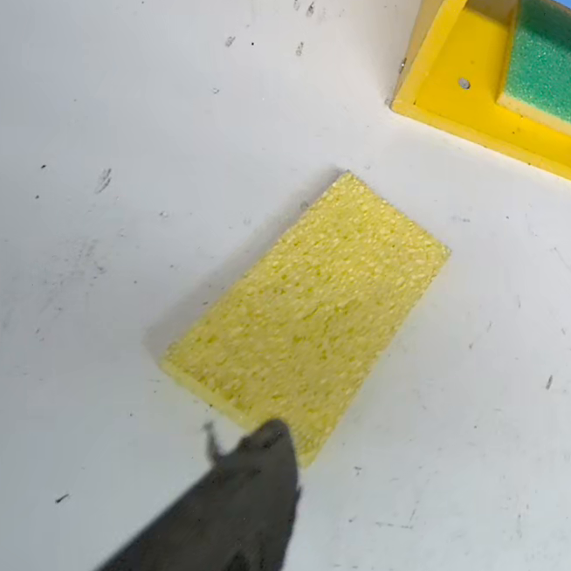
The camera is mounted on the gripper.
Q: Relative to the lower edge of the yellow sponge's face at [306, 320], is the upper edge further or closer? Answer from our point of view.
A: Further.
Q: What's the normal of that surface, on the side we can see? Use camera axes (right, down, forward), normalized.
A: x=0.17, y=-0.39, z=-0.91
